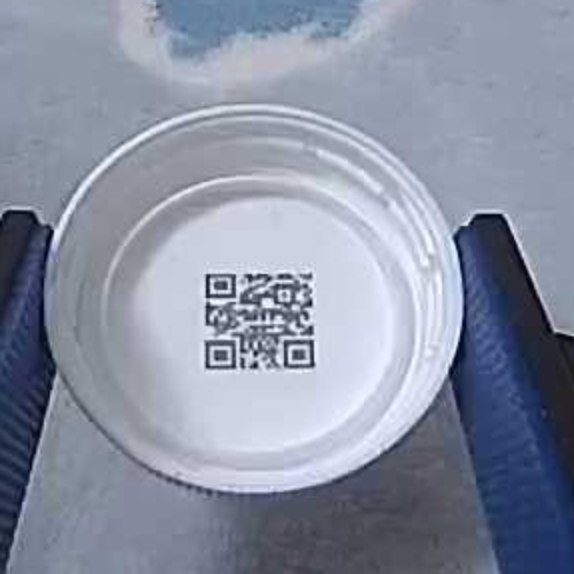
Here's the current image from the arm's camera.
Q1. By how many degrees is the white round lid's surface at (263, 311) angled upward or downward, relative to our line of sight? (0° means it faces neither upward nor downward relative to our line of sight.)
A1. up by 15°

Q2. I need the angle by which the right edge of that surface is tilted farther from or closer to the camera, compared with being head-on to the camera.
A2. closer by 2°

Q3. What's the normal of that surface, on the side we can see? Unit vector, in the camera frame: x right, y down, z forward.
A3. [-0.01, -0.27, -0.96]

